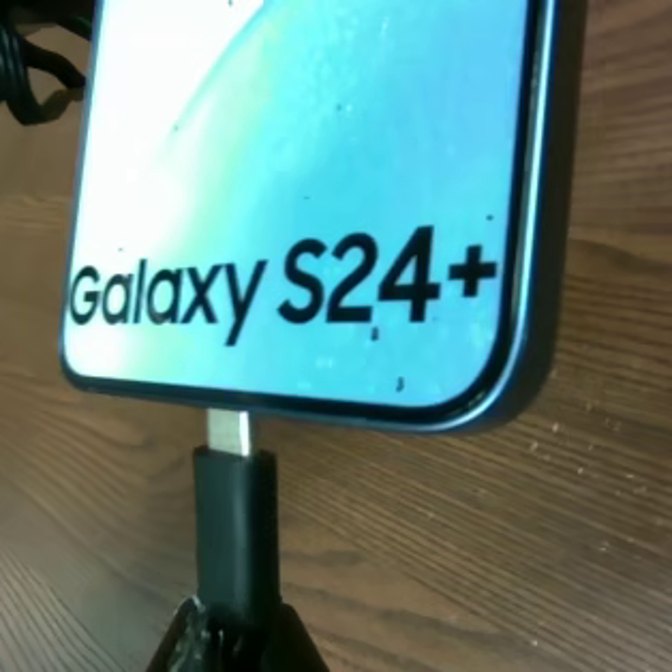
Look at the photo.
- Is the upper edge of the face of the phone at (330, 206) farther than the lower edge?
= Yes
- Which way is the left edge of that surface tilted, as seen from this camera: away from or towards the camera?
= Away from the camera
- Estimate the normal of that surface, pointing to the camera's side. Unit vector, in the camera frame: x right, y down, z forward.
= [-0.59, -0.17, -0.79]
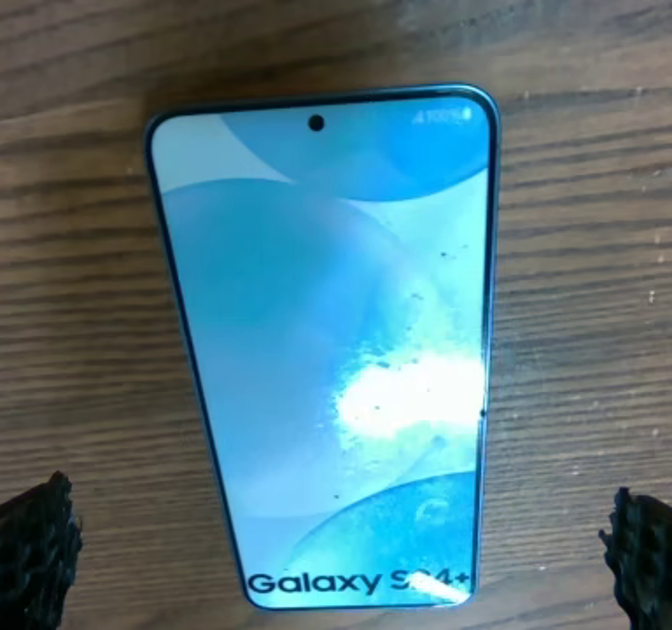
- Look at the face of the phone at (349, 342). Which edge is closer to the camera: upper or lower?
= The upper edge
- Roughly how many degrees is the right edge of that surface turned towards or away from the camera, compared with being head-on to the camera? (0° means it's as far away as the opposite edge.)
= 2 degrees towards the camera
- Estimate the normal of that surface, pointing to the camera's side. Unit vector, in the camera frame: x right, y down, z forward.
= [-0.04, 0.45, -0.89]
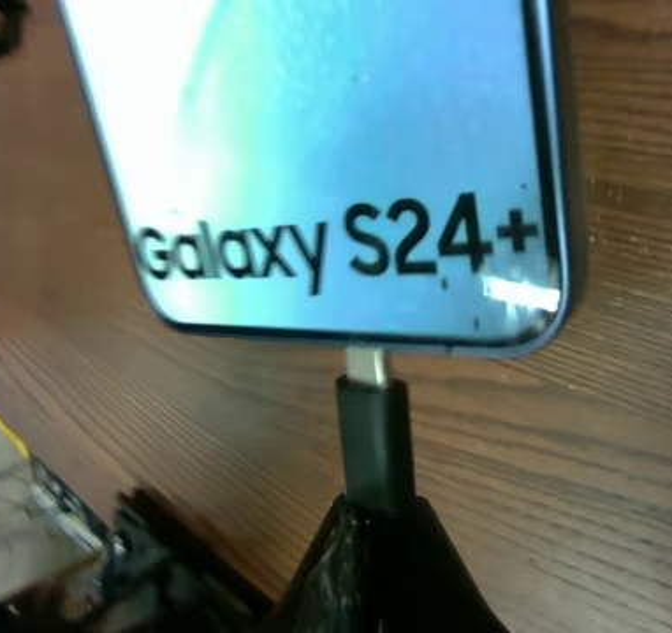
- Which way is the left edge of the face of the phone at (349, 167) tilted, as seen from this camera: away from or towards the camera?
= Away from the camera
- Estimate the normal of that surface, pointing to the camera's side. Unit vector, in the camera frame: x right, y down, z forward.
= [-0.60, 0.29, -0.74]
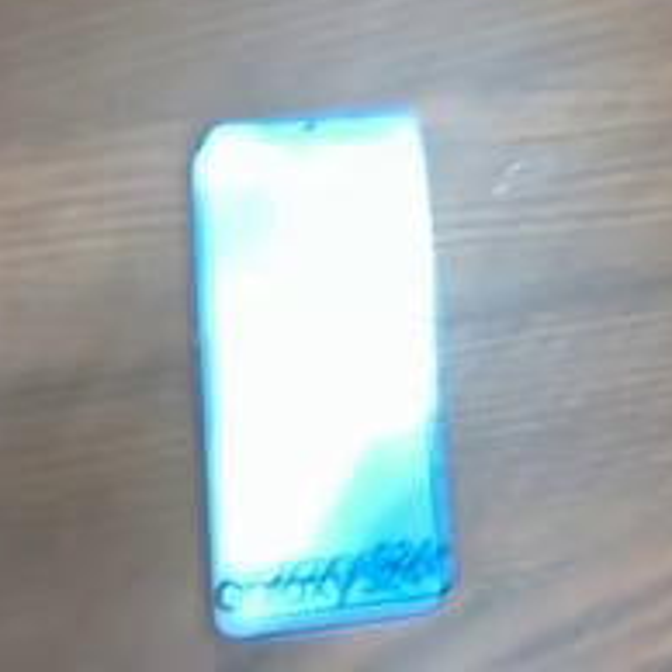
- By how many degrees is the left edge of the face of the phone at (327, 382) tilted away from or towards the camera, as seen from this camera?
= 3 degrees towards the camera
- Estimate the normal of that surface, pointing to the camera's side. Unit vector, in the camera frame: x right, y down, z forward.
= [0.07, -0.03, -1.00]
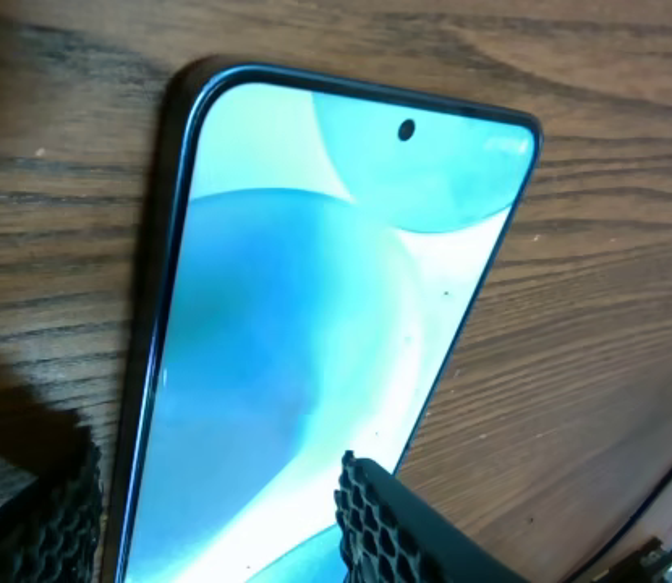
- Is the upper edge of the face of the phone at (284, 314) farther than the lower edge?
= No
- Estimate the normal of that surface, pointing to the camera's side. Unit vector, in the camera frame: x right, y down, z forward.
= [0.59, 0.47, -0.66]
